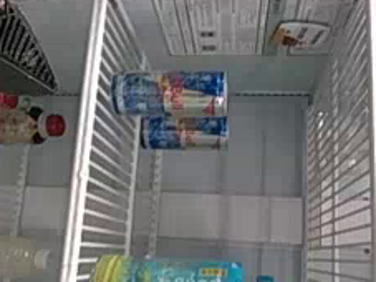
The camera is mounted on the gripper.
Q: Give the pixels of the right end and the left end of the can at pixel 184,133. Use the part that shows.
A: 227,134 and 141,132
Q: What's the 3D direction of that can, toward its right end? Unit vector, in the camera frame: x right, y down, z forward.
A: (0.99, 0.03, -0.15)
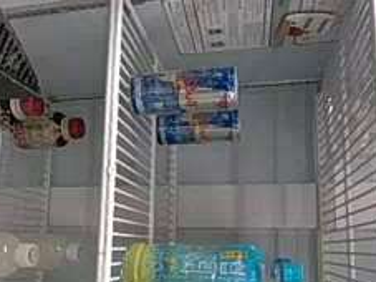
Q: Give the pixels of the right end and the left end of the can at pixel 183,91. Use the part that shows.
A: 237,86 and 131,96
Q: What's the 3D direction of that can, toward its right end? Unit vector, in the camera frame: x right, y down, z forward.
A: (0.98, -0.05, -0.19)
